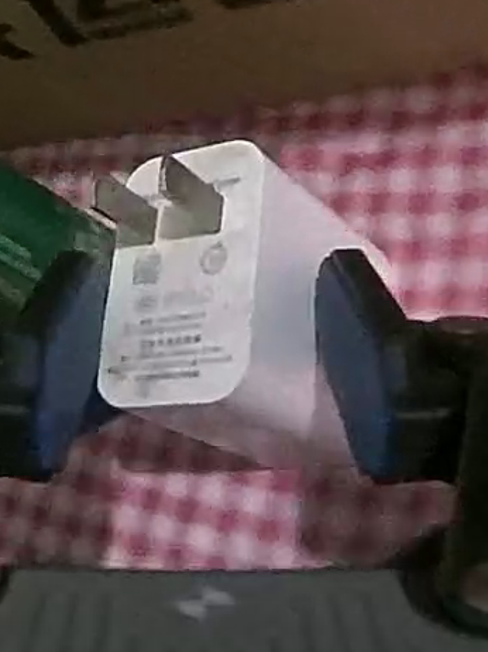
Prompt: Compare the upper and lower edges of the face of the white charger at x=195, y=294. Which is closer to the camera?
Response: Lower

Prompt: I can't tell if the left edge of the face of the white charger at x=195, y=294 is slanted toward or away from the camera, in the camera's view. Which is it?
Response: Away

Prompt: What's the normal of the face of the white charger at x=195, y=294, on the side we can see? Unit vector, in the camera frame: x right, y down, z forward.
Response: (-0.40, -0.29, -0.87)

